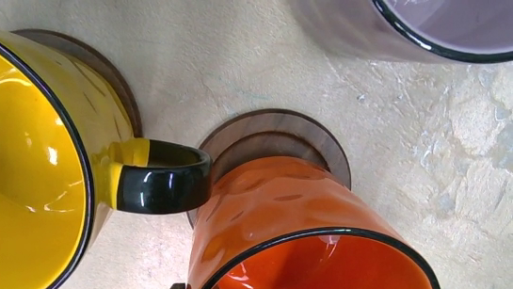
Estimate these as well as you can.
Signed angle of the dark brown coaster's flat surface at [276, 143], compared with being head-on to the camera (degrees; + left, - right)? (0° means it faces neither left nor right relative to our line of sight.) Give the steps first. Normal (right, down, forward): (0.14, 0.20, -0.97)
Result: -11
